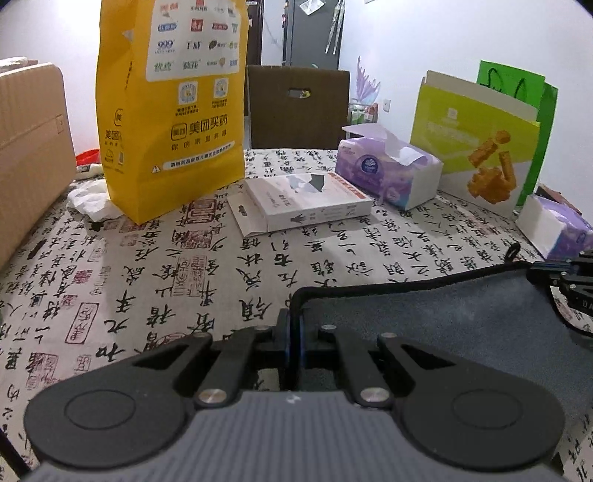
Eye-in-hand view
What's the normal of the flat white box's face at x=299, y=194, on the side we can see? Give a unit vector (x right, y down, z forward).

[0.07, -0.80, -0.59]

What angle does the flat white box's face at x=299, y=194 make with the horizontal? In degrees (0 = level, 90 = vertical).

1 degree

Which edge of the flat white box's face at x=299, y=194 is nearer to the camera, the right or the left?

the left edge

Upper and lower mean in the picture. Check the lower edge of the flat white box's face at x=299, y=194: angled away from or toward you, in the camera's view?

toward me

